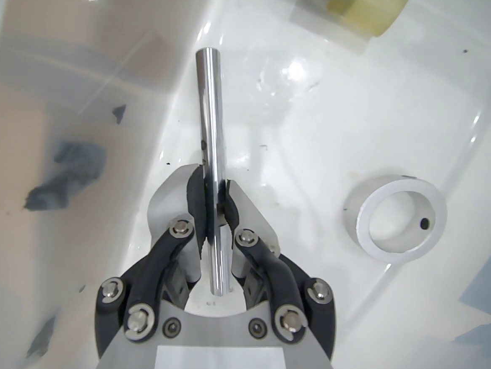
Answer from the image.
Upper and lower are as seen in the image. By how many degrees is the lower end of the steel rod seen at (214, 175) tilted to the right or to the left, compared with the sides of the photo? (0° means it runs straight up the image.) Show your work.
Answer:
Ends: lower (221, 295); upper (207, 47)
Result: Right by 3°.
